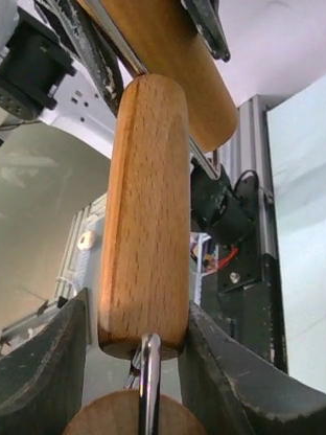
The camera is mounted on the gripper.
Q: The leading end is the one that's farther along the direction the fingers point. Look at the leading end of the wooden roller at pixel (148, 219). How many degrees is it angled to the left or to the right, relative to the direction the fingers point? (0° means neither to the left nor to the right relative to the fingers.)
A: 2 degrees right
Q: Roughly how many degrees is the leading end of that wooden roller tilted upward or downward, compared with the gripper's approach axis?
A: 14 degrees up
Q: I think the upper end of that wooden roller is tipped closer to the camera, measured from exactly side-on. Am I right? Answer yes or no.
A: no
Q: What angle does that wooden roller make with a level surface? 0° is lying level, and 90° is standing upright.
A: 11 degrees
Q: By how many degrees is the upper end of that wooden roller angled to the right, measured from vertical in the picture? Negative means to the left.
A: 2
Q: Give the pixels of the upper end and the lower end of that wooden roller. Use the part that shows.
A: (152, 74) and (144, 359)
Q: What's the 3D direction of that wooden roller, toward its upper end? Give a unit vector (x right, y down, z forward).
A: x=0.01, y=-0.86, z=0.50
